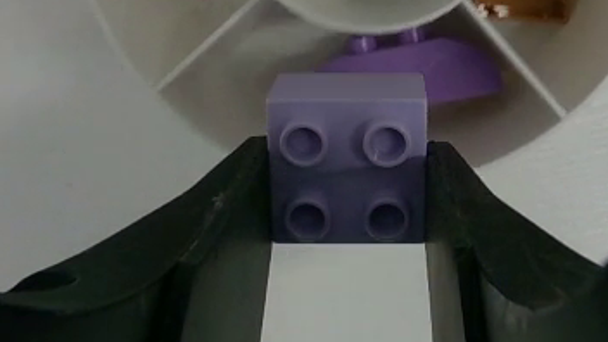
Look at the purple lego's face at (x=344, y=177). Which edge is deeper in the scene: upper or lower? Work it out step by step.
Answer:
Normal (right, down, forward): x=-0.13, y=0.29, z=-0.95
Result: lower
